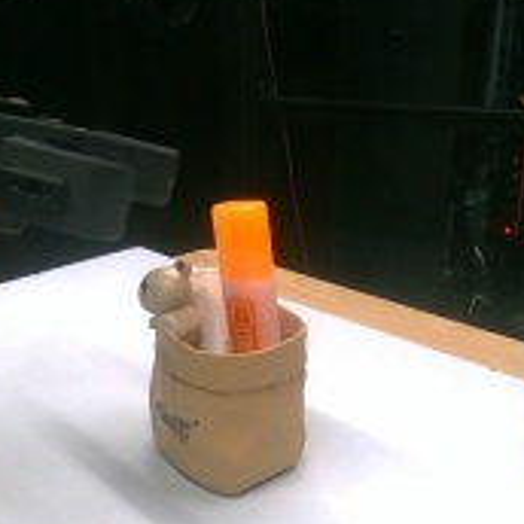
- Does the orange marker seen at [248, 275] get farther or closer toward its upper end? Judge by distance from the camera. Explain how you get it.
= Ends: upper [239, 200]; lower [256, 350]
Axis, lower to upper (right, down, forward): x=-0.11, y=-0.98, z=-0.18
Result: Closer.
